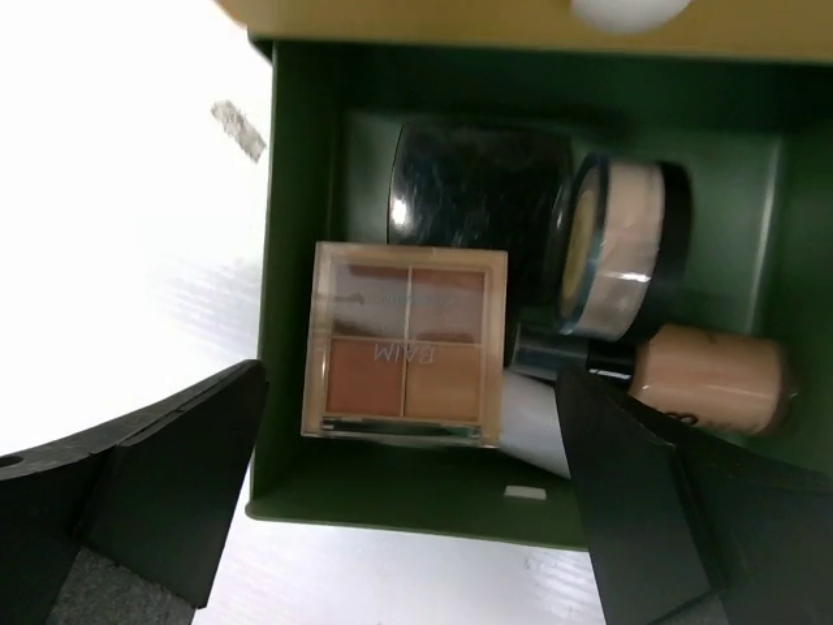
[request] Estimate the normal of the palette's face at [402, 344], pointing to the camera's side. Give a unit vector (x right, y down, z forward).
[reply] x=-0.04, y=-0.04, z=-1.00
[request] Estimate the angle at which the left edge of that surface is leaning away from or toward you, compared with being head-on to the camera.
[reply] Away by 4 deg
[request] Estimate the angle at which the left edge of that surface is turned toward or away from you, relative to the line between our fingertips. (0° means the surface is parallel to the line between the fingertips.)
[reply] Away by 1 deg
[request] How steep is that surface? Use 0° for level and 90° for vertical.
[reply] 9 deg
